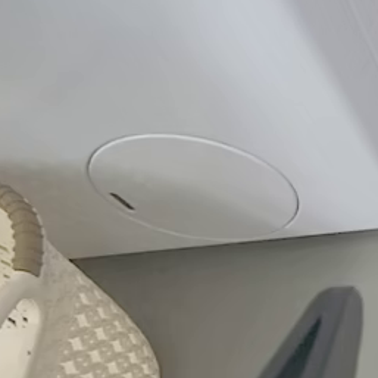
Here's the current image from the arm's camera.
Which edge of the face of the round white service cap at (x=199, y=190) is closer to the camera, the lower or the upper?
Upper.

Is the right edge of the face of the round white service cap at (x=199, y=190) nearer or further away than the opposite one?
Nearer.

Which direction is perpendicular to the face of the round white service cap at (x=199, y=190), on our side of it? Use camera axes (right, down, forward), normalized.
(-0.20, 0.85, -0.48)

